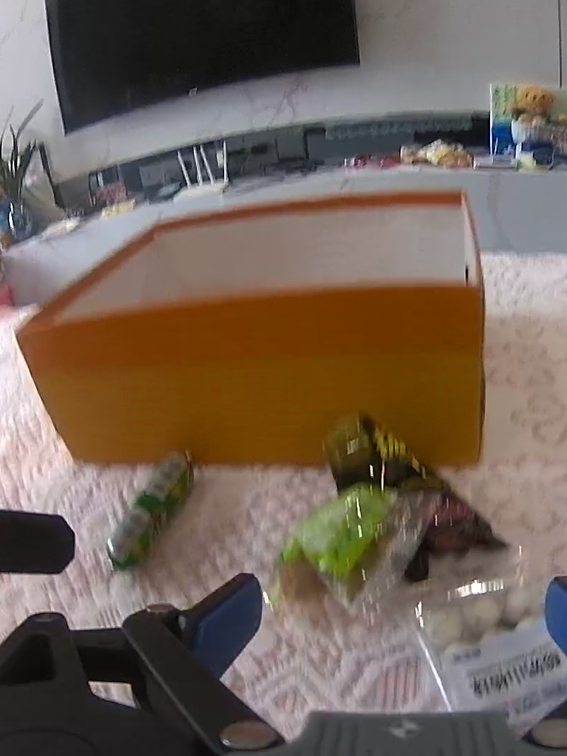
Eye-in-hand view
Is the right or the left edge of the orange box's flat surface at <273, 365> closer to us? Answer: right
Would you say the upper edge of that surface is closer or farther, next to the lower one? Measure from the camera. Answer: closer
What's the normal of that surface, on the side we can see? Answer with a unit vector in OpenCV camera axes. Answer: (-0.25, 0.55, -0.80)
